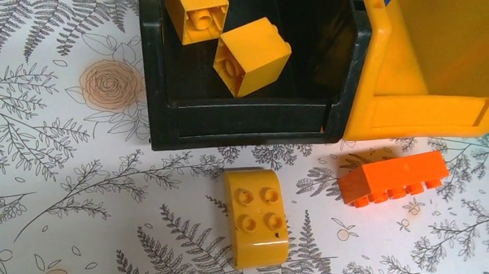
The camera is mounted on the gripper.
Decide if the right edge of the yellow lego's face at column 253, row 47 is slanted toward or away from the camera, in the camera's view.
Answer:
Away
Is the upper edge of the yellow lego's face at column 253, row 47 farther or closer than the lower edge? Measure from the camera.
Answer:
Farther
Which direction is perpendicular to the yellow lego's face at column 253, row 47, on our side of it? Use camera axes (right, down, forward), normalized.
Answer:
(0.23, -0.42, -0.88)
